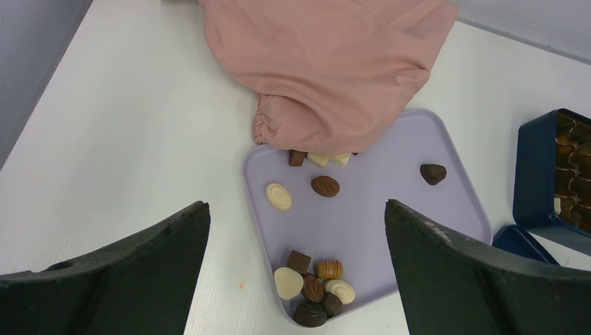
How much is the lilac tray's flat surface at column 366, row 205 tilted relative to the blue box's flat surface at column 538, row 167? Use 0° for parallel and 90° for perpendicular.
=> 88 degrees
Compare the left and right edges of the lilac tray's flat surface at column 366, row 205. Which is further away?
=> Right
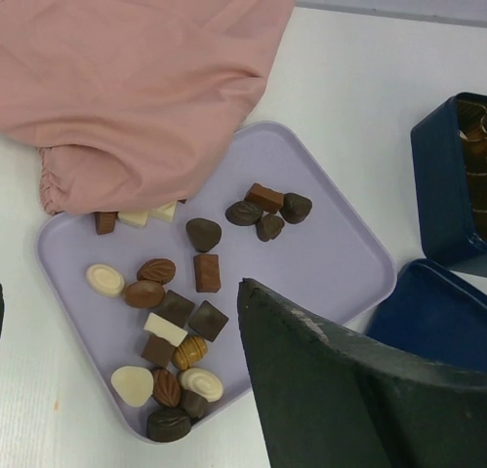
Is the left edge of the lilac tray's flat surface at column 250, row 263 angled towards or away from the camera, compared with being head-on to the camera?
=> Towards
